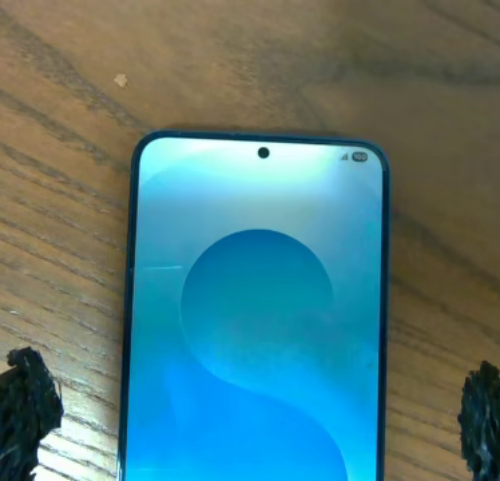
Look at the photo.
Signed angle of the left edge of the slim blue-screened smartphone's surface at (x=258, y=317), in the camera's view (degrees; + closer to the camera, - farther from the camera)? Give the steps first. Normal (right, down, forward): x=0.03, y=-0.06, z=-1.00
Result: 3
